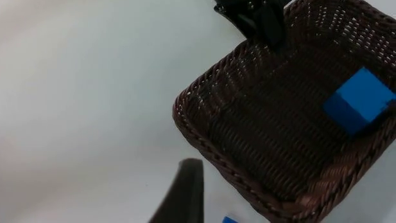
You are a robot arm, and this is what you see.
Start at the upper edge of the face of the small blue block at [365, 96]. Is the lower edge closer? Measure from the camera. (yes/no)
yes
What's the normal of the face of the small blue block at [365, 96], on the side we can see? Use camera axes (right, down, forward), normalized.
x=0.03, y=-0.37, z=-0.93
